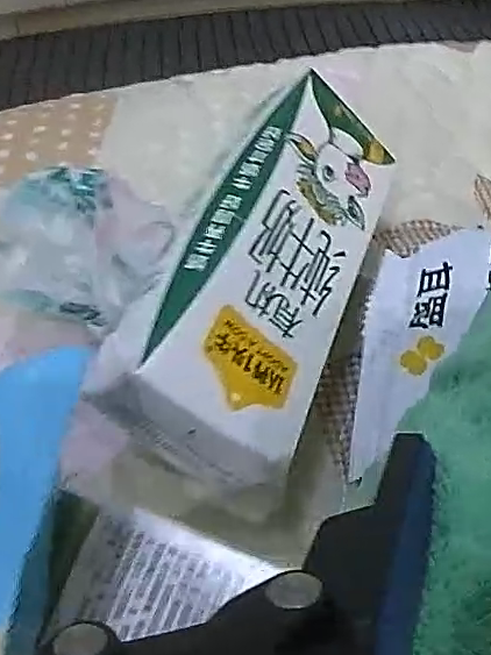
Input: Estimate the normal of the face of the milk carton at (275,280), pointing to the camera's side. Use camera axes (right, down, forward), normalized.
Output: [0.59, -0.23, -0.77]
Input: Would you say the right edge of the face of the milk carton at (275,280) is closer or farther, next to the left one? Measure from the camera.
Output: Farther
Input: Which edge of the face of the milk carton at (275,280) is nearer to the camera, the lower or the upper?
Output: The lower edge
